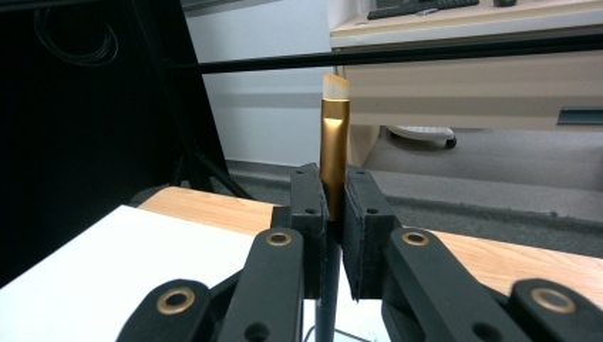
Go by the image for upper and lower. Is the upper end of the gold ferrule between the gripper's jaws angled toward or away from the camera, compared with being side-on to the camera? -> Toward
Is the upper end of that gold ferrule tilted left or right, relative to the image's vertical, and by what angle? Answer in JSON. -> {"direction": "right", "degrees": 2}
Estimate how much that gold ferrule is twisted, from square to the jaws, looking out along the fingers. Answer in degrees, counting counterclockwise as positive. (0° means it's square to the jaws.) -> 0
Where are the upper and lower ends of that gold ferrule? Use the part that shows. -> (337, 100) and (333, 220)
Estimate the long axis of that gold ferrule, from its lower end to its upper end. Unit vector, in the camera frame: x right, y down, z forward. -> (0.01, -0.97, -0.24)
